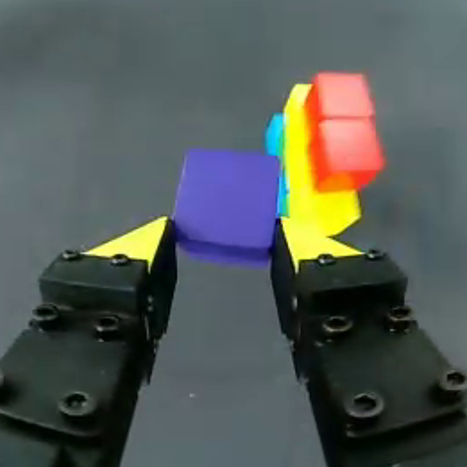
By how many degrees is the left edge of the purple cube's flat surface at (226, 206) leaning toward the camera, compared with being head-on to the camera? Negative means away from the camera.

-1

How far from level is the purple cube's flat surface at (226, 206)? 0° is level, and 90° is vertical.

7 deg

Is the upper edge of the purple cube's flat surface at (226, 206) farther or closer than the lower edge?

Farther

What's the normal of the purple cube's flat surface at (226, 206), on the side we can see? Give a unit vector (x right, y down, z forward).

(0.00, -0.24, -0.97)

